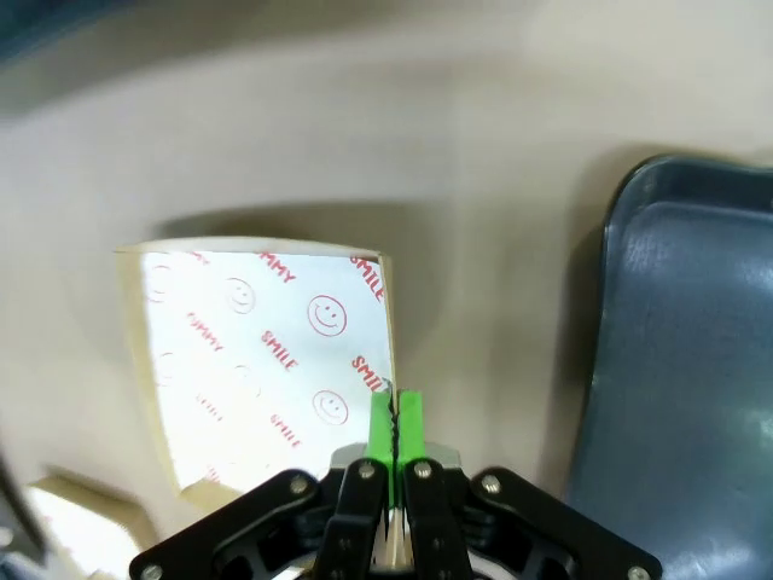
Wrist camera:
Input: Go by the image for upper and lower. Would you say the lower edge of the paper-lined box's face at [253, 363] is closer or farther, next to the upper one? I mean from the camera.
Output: farther
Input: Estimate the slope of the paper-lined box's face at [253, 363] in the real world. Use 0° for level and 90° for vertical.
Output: 5 degrees
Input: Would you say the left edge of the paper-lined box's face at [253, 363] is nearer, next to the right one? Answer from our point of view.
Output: no
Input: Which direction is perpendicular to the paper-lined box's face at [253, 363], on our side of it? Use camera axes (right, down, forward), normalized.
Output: x=-0.22, y=0.30, z=-0.93
